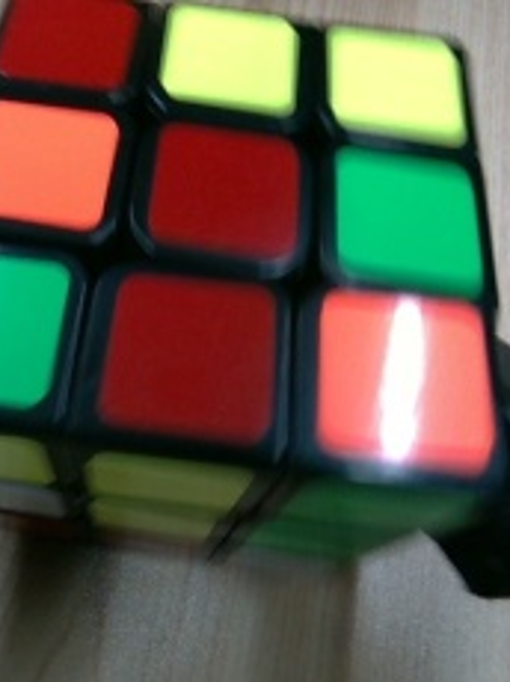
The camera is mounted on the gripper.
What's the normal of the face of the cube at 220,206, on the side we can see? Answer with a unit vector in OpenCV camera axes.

x=0.14, y=-0.36, z=-0.92

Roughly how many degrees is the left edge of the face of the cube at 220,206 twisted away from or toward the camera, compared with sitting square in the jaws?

Away by 3°.

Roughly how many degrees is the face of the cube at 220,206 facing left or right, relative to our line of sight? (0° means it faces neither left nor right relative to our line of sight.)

Right by 5°.

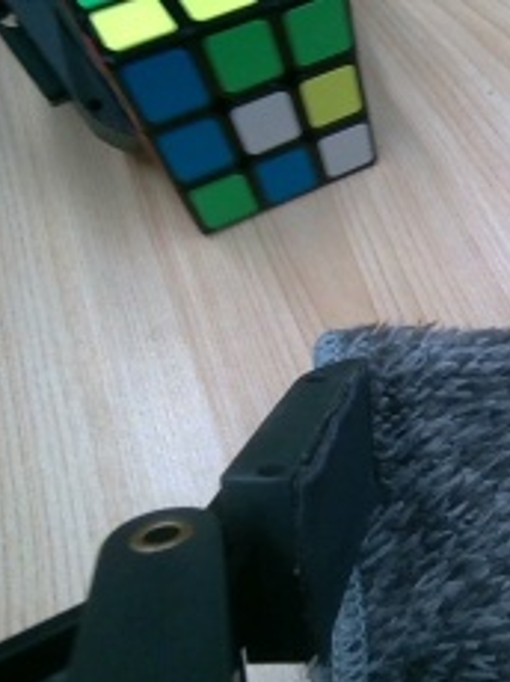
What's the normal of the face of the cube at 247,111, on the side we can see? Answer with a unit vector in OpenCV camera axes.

x=0.32, y=0.68, z=-0.66

